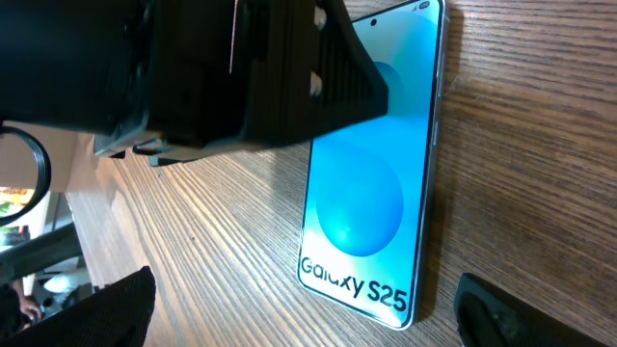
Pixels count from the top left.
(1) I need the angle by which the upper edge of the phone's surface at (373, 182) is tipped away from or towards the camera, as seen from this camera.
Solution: 4° away
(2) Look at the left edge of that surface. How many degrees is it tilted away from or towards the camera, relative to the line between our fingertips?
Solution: 43° away
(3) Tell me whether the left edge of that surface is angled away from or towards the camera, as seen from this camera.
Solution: away
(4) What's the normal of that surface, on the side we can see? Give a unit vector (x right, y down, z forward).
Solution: (-0.68, -0.09, -0.73)
